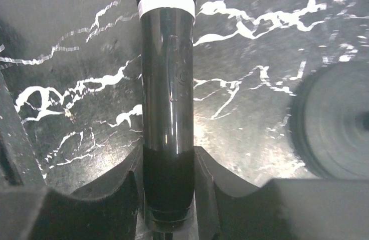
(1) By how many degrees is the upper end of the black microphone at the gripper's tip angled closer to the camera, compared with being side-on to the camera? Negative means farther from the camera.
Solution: 0
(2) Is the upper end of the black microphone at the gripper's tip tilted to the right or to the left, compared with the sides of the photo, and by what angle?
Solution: to the left by 2 deg
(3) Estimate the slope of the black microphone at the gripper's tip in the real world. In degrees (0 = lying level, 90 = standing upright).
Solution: 5 deg
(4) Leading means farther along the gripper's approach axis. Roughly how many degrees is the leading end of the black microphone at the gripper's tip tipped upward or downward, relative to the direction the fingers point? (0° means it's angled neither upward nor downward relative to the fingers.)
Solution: upward by 41 deg
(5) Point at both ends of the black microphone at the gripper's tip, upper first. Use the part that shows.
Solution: (164, 0) and (171, 232)
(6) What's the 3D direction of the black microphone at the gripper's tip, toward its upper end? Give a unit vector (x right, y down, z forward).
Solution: (-0.03, -1.00, -0.01)
